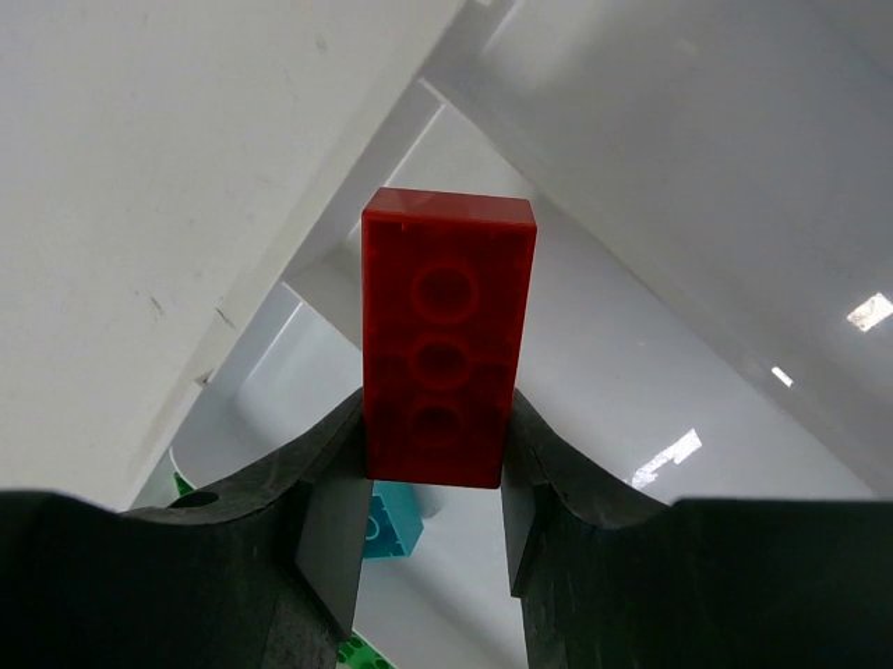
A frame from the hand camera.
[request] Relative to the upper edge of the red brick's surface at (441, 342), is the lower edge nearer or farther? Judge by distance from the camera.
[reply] Farther.
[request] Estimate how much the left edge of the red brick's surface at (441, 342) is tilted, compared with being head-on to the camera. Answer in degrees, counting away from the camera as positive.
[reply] 3
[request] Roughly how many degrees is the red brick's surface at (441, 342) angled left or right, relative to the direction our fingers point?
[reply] 0 degrees.
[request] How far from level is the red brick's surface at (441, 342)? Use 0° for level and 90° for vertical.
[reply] 18 degrees.
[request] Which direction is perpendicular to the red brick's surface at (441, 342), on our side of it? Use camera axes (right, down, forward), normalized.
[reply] (-0.03, 0.46, -0.89)
